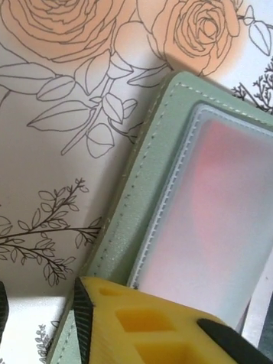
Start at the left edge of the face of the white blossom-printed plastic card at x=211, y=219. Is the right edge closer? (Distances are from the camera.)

No

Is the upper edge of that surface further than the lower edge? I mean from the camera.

No

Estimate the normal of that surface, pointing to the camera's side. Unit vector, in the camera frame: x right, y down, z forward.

x=0.51, y=0.28, z=-0.81

